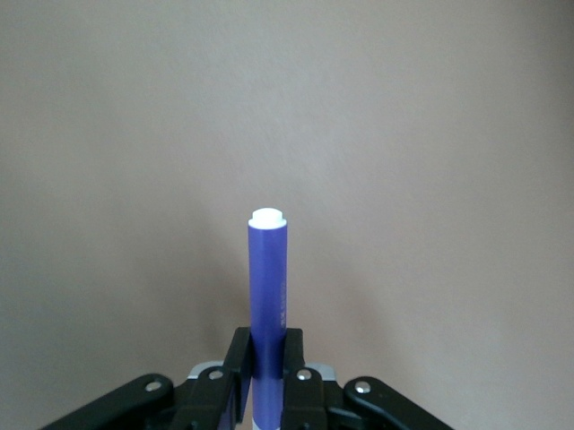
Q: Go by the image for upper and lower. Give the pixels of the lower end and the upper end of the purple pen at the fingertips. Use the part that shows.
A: (268, 429) and (268, 208)
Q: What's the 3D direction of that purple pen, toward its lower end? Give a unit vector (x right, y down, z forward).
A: (-0.02, 0.97, 0.25)
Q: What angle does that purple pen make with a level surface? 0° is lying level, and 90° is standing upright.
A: 10 degrees
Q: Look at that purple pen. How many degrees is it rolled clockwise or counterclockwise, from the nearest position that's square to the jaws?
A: 2 degrees clockwise
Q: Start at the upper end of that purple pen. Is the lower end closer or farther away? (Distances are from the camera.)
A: farther away
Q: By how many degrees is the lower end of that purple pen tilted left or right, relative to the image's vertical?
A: 0 degrees
